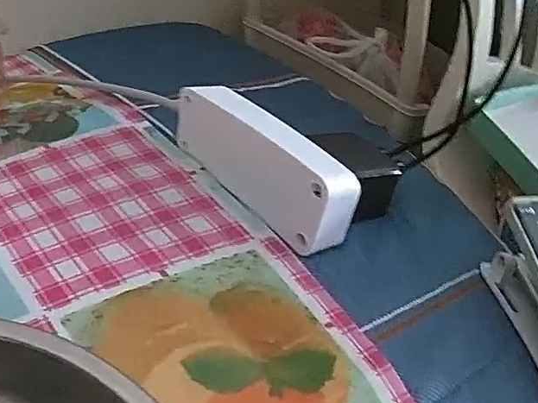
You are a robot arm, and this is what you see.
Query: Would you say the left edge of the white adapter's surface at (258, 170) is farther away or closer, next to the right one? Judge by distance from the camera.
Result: farther away
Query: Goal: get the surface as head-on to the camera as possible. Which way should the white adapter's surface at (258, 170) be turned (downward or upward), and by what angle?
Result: turn it up by 12 degrees
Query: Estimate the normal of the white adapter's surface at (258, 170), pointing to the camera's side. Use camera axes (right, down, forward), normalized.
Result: [-0.69, 0.18, -0.70]
